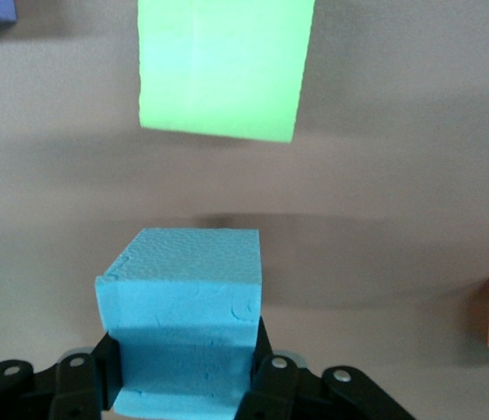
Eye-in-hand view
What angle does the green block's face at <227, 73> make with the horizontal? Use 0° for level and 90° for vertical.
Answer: 1°
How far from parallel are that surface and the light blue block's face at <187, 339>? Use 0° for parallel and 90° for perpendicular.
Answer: 8°
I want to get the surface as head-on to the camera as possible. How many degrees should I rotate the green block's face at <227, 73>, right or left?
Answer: Turn it 5° right
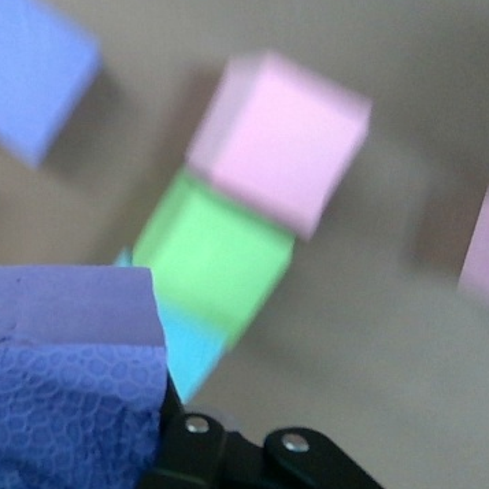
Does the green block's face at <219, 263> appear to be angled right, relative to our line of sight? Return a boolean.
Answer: True
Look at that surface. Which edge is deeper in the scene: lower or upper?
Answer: Lower
